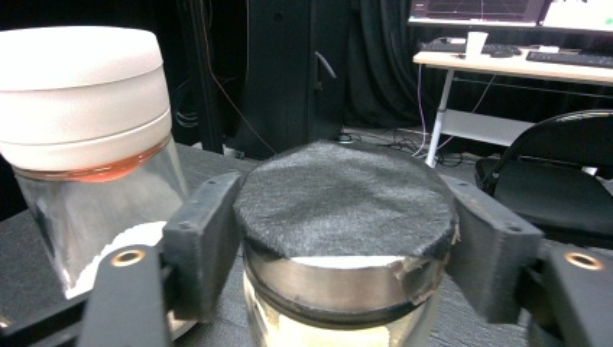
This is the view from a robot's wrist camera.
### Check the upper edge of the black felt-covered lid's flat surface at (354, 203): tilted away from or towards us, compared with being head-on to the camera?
away

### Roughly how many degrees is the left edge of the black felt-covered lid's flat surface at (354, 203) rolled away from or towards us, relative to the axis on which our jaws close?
away by 5°

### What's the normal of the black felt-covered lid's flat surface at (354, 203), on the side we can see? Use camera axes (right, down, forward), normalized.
(-0.08, -0.81, -0.58)

